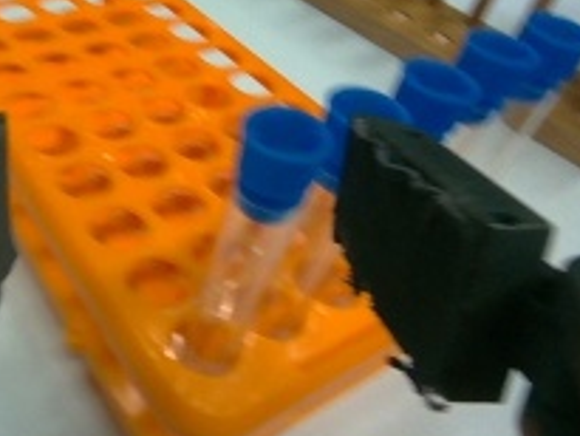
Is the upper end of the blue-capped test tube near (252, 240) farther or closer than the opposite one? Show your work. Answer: Ends: upper (300, 111); lower (203, 372)
Axis, lower to upper (right, down, forward): [0.27, -0.63, -0.73]
Result: Closer
